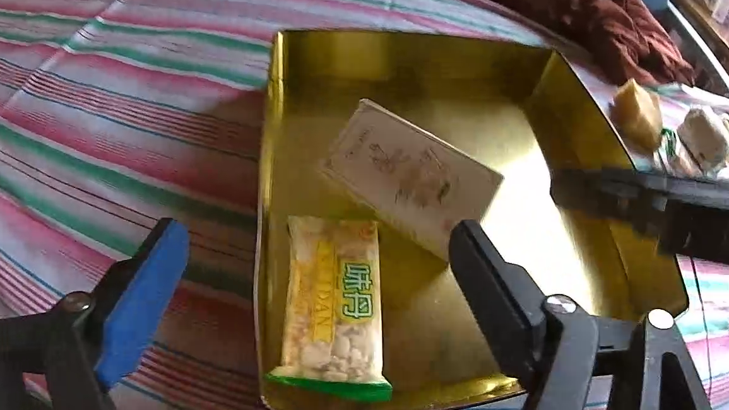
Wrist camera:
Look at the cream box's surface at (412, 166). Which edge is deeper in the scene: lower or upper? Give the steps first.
Normal (right, down, forward): [-0.19, -0.19, -0.96]
Result: upper
